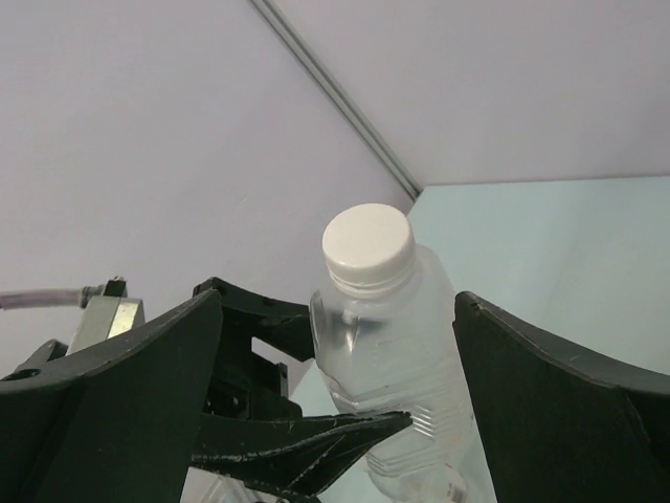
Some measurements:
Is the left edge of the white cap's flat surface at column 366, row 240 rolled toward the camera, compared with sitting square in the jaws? No.
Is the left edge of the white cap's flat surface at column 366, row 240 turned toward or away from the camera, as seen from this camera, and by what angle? Away by 13°.
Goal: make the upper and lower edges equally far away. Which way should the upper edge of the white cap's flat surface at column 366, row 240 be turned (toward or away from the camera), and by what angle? Turn it toward the camera by 41°.
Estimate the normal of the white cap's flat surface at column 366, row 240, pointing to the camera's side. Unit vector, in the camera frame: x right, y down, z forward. [-0.23, -0.62, -0.75]
